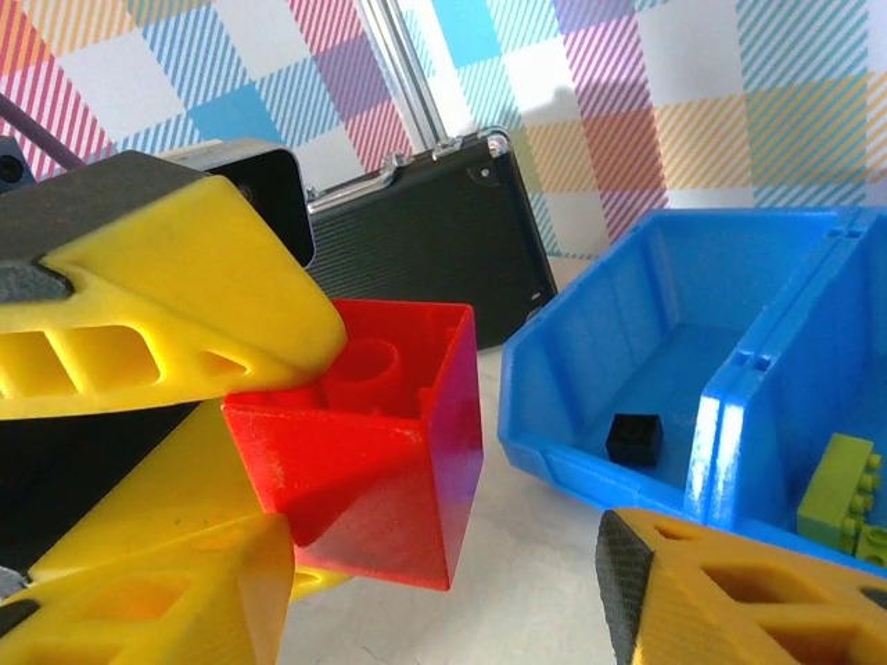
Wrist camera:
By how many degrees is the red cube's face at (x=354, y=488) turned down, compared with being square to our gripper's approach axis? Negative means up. 7
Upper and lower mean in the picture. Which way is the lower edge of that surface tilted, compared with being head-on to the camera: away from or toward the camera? Away.
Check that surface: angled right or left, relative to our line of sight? Left.
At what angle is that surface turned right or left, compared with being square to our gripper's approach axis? 12 degrees left.
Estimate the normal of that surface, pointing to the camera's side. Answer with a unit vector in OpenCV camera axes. [-0.21, 0.53, -0.82]
